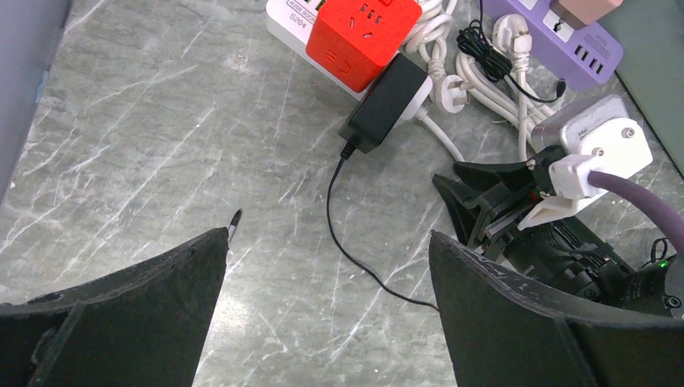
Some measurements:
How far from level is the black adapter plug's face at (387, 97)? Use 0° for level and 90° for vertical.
2°.
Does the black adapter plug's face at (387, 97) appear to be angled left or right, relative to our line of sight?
Right.
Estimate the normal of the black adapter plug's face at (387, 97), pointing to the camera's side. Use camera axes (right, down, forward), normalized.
[0.16, -0.02, -0.99]
